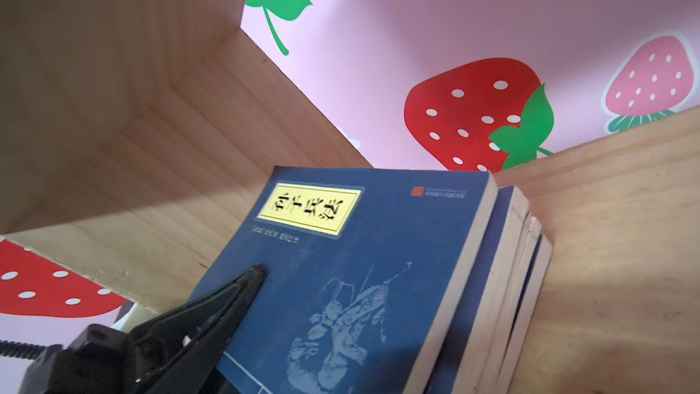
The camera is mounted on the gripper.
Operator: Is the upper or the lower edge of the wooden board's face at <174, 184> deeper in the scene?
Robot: upper
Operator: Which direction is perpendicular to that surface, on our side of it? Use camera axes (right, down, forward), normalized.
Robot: x=0.45, y=-0.20, z=-0.87
